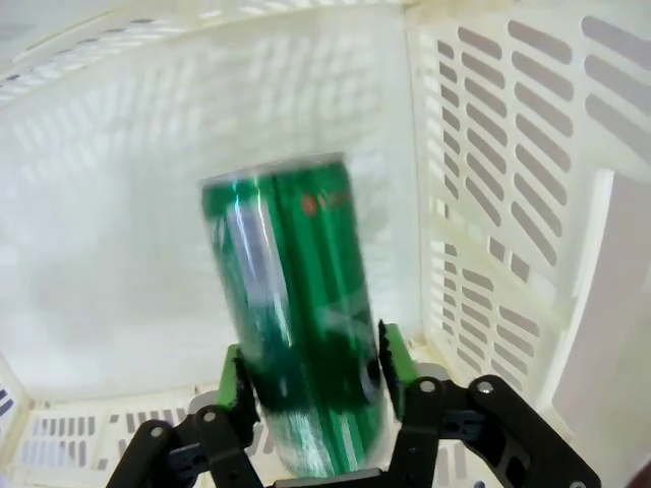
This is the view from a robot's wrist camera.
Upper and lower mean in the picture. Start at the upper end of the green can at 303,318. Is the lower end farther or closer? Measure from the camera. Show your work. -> Ends: lower 340,473; upper 272,163
Axis, upper to lower (right, down, forward): [0.17, 0.96, 0.22]
Result: Farther.
